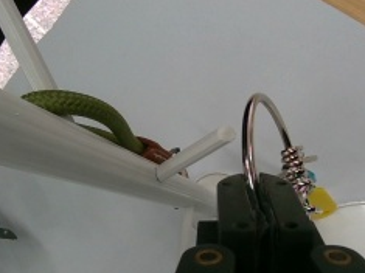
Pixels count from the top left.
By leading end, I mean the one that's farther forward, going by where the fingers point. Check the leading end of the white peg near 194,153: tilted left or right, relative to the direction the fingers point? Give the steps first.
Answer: Ends: left 156,176; right 233,130
Axis, right to left (right, down, forward): (-0.56, 0.39, 0.73)
Fingers: (0.11, -0.18, 0.98)
Result: Left.
